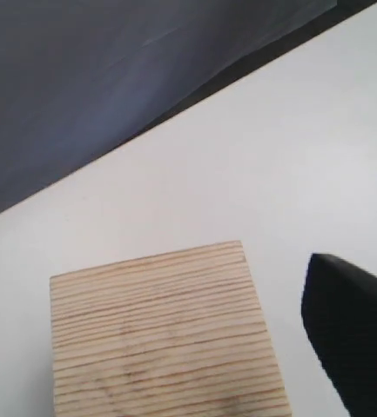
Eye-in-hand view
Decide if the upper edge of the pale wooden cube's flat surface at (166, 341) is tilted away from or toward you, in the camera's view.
Away
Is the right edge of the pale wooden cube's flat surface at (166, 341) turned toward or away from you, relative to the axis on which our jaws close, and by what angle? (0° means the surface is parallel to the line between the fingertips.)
Toward by 11°
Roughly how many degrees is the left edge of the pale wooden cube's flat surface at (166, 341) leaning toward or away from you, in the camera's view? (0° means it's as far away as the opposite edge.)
Away by 6°
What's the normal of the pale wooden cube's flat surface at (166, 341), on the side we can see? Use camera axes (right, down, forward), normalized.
x=-0.06, y=-0.45, z=-0.89
